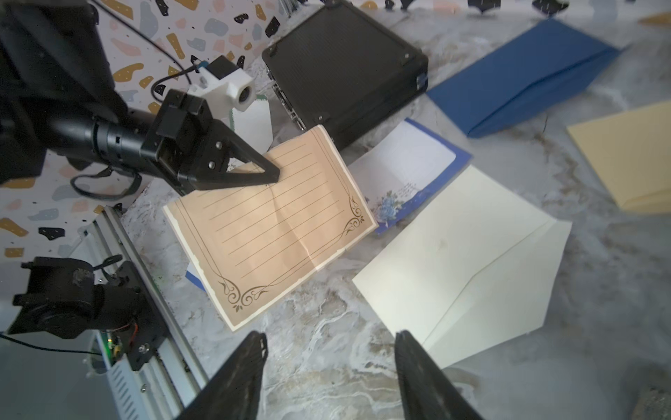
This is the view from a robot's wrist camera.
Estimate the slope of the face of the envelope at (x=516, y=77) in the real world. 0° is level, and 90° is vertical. 1°.
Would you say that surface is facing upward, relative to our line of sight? Yes.
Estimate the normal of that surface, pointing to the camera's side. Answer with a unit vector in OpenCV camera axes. [-0.31, -0.43, -0.85]
